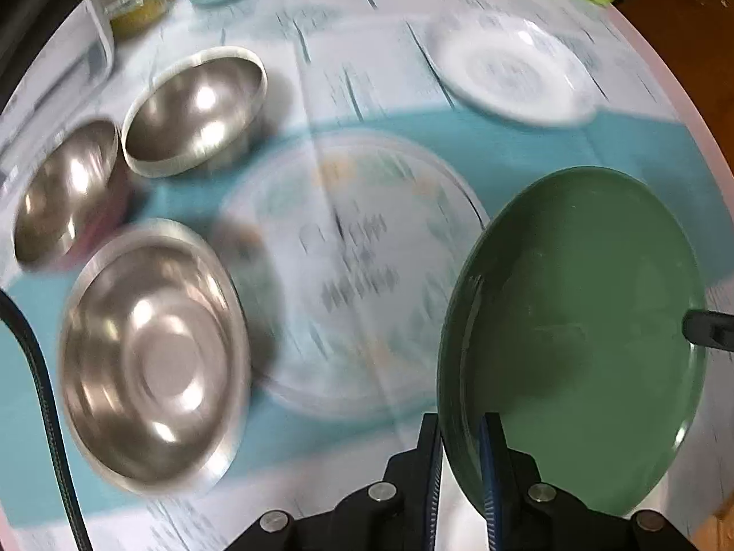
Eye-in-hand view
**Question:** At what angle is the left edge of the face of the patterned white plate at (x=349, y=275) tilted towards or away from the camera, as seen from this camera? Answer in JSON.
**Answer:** {"direction": "none", "degrees": 0}

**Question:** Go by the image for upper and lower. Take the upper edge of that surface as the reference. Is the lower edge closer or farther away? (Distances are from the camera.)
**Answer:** Closer

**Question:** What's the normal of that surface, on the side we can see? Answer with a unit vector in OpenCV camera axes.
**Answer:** [0.05, -0.27, -0.96]

